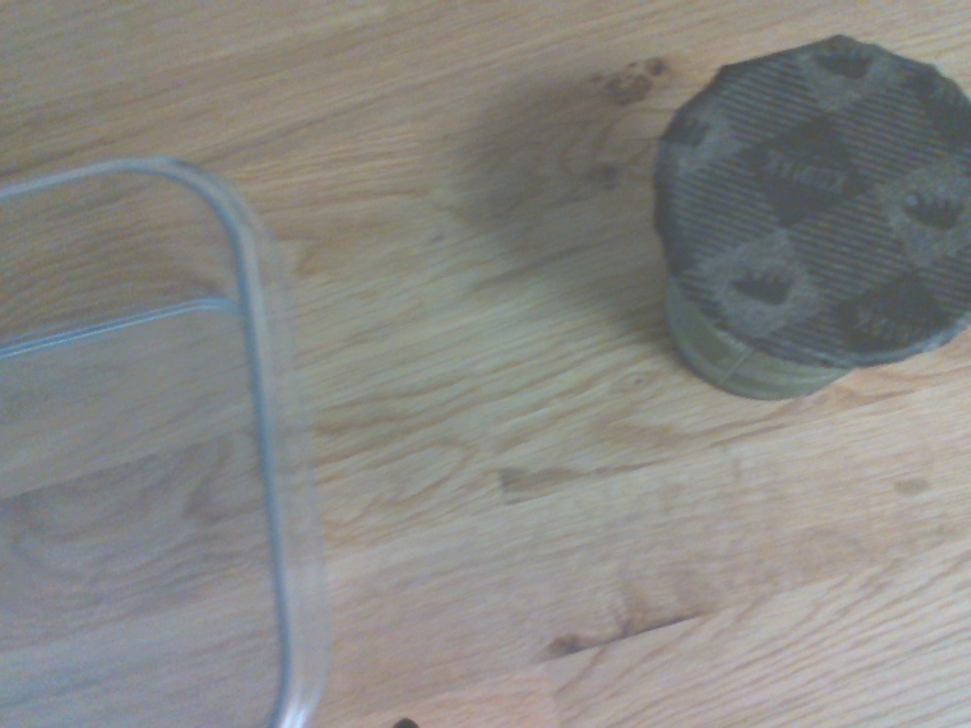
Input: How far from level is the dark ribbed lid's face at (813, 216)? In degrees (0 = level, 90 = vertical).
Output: 4 deg.
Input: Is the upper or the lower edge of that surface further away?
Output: Upper.
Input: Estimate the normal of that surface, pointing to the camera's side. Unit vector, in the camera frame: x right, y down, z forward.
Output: [-0.05, -0.33, -0.94]
